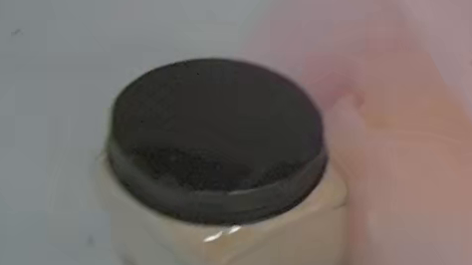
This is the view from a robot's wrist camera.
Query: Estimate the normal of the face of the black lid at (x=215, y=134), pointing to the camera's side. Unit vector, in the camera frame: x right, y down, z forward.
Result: [0.02, -0.47, -0.88]
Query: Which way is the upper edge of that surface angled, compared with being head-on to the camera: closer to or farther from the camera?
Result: Farther.
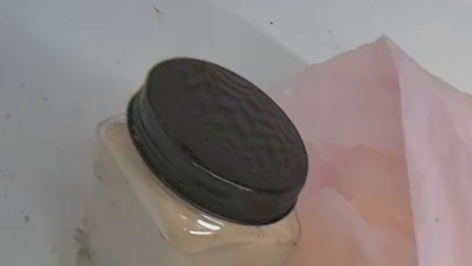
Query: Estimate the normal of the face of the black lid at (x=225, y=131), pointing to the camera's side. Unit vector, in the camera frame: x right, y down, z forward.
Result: [0.38, -0.58, -0.72]
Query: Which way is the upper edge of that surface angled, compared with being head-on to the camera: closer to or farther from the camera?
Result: Farther.
